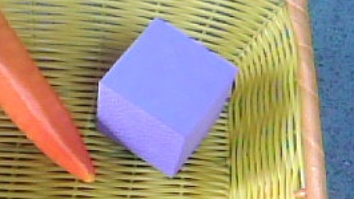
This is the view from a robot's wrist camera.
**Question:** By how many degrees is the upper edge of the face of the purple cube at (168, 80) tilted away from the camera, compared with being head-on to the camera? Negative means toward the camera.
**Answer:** 31

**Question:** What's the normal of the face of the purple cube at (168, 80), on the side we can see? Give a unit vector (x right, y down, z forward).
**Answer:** (0.16, -0.49, -0.86)

